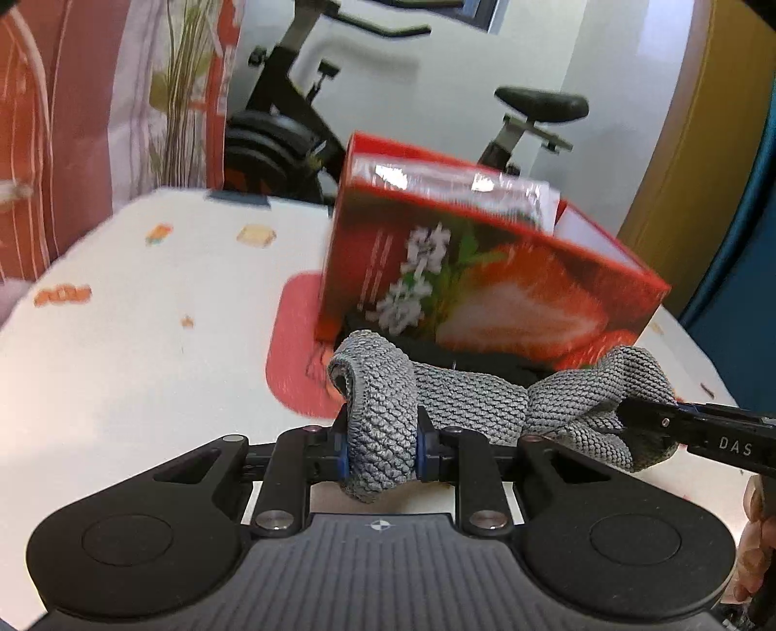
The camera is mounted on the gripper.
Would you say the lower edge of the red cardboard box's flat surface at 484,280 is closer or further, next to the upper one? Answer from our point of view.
Further.
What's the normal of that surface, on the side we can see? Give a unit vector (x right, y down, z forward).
(0.06, 0.59, -0.81)
